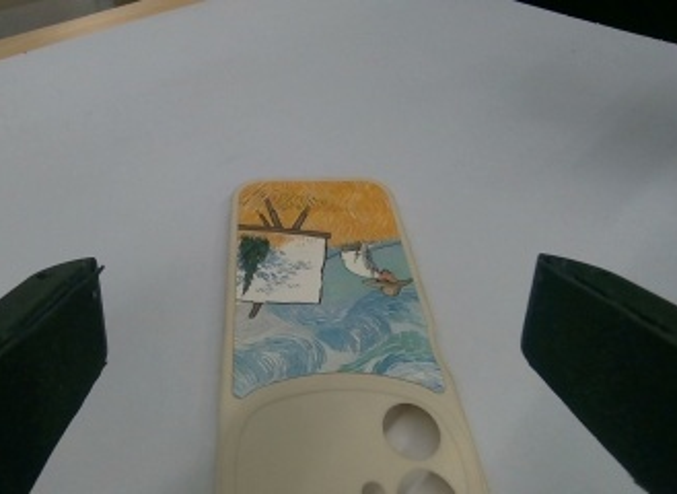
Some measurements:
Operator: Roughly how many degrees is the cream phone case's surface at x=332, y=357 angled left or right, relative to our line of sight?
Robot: 8 degrees right
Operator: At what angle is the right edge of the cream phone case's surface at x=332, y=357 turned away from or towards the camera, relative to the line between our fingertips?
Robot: 0 degrees
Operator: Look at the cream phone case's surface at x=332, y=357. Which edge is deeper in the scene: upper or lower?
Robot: Upper
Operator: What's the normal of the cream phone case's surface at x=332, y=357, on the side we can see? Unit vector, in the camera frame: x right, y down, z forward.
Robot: x=0.12, y=-0.67, z=-0.74
